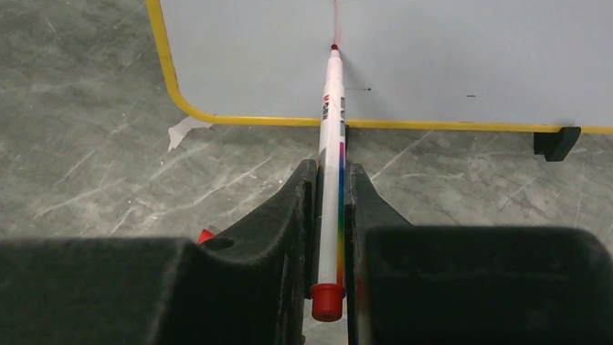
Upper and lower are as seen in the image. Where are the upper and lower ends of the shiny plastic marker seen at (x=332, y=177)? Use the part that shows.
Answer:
(x=335, y=44) and (x=328, y=321)
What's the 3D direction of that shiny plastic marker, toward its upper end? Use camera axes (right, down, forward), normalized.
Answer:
x=0.06, y=-0.74, z=0.67
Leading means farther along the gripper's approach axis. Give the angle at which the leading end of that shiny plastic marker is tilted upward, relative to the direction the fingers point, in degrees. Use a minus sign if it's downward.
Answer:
-9
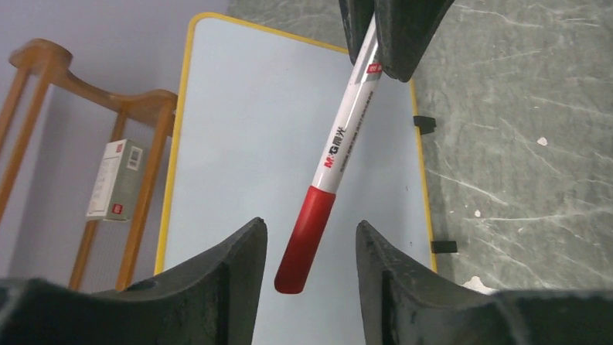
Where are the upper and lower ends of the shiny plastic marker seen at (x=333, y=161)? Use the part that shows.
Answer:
(x=384, y=20) and (x=286, y=294)
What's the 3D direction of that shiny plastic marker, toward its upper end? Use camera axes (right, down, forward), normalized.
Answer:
x=0.33, y=-0.94, z=-0.08
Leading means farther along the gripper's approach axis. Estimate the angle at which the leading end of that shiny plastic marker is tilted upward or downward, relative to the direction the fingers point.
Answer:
up by 45 degrees
